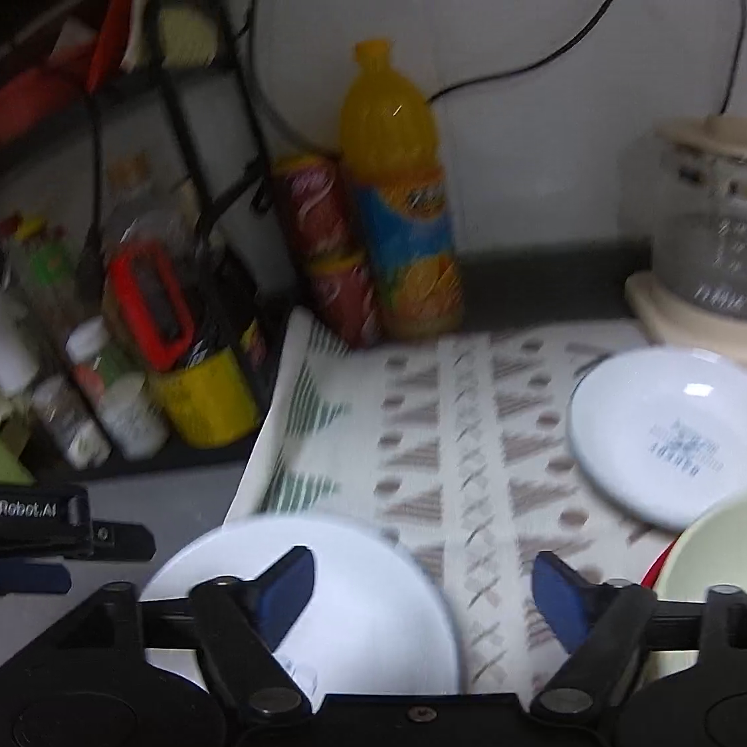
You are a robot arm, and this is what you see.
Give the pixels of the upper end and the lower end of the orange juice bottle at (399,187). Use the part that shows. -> (370,40) and (427,337)
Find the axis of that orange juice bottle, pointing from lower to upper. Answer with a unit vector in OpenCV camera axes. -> (-0.22, -0.83, -0.51)
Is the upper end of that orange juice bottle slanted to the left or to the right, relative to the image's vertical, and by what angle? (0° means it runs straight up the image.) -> 11° to the left
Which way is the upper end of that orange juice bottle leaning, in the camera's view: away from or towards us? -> Towards us
